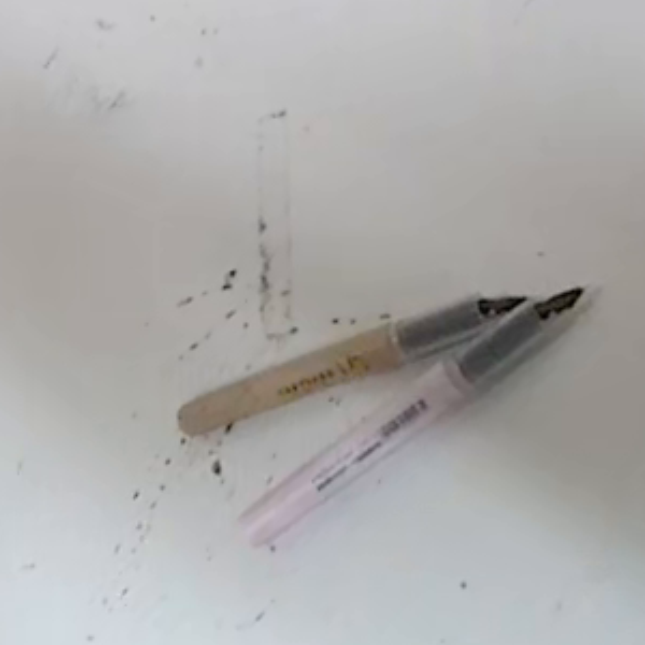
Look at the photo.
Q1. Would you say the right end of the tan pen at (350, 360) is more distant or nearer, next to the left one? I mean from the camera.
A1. nearer

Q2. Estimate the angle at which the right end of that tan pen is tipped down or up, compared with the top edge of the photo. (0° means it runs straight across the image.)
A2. up by 19°

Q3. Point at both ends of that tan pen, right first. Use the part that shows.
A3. (524, 299) and (177, 420)

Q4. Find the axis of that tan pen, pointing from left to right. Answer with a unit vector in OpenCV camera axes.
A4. [0.85, -0.29, -0.44]

